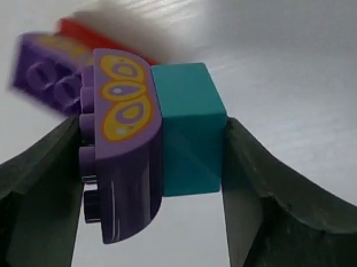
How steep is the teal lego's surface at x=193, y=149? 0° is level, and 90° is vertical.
28°
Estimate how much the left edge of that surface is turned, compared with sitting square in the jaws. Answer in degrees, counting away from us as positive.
-7
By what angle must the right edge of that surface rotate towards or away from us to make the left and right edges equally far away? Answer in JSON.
{"turn": "towards", "degrees": 11}
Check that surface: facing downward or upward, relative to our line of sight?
down
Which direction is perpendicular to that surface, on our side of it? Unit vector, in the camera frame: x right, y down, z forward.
x=0.13, y=0.52, z=-0.84
